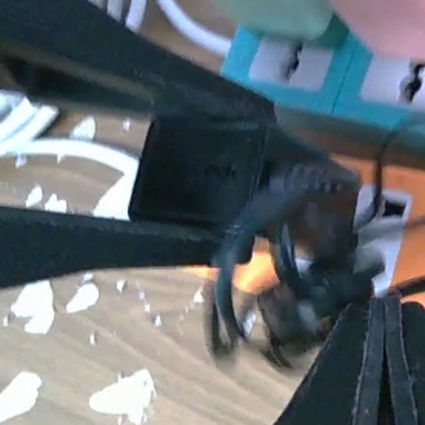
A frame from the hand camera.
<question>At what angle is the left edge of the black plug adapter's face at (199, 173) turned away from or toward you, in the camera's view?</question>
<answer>Away by 37°</answer>
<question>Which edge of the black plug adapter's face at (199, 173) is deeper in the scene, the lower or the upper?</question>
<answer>Upper</answer>
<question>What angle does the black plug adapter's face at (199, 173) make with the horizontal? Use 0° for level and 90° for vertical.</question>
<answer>6°</answer>
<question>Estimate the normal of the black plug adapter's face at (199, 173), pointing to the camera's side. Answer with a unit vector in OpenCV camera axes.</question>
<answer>x=-0.57, y=-0.17, z=-0.81</answer>
